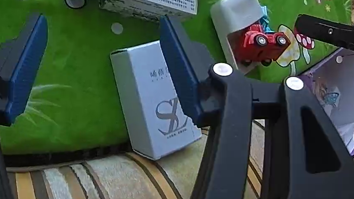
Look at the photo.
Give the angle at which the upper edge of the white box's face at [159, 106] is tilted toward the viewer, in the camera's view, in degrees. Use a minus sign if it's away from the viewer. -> 4
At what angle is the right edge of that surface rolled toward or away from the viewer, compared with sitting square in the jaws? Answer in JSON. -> {"direction": "away", "degrees": 17}
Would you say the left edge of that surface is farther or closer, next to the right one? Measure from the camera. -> Closer
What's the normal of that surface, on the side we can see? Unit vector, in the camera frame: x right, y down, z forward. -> [0.55, 0.03, -0.83]
